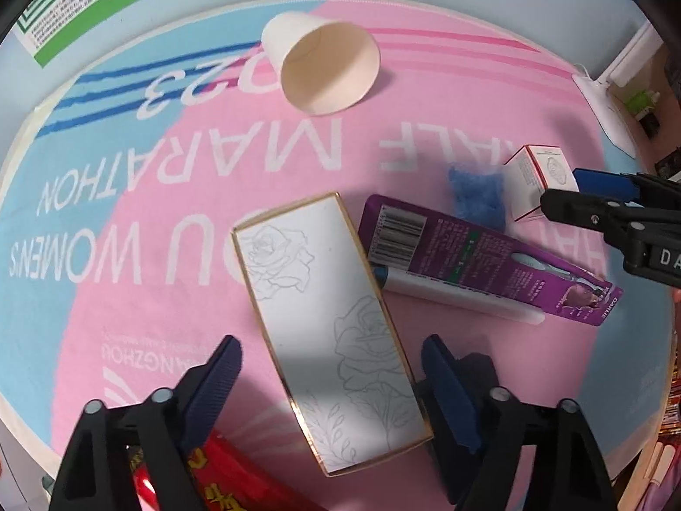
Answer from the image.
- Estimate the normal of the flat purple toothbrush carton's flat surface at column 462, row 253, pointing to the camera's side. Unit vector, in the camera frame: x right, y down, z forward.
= (-0.12, 0.43, -0.89)
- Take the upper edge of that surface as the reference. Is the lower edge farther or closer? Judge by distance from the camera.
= Farther.
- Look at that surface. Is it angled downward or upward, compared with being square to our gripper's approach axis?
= Down.
